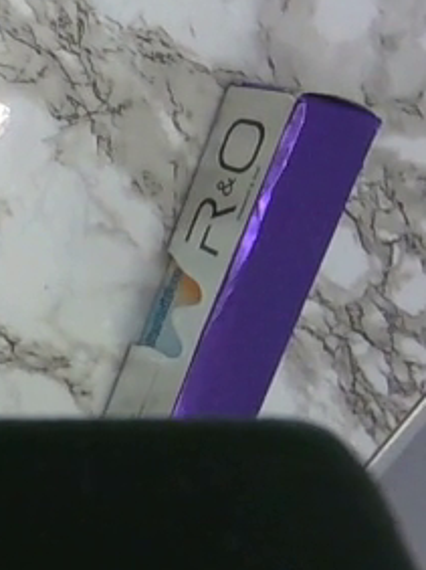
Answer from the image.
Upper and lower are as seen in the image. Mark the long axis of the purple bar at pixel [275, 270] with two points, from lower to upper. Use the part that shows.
[209, 432] and [342, 101]
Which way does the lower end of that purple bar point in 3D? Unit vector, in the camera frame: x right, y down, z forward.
[-0.35, 0.93, 0.15]
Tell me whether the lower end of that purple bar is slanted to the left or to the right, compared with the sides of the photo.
left
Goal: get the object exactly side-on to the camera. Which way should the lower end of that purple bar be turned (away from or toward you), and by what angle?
turn it toward me by 7°
